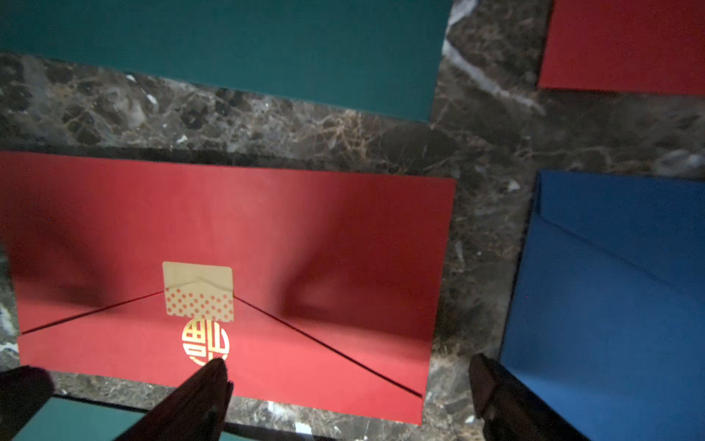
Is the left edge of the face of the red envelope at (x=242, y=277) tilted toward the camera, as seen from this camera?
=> no
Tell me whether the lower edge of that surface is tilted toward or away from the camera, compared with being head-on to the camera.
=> away
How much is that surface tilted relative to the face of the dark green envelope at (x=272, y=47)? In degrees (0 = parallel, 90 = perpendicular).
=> 1 degree
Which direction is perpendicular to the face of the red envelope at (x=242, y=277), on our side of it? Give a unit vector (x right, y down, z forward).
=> x=-0.10, y=0.17, z=-0.98
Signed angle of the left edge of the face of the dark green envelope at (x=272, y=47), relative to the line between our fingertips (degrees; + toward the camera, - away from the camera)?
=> -6
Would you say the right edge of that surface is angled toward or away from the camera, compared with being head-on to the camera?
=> toward
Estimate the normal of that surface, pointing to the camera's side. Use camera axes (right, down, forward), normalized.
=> x=-0.10, y=0.16, z=-0.98
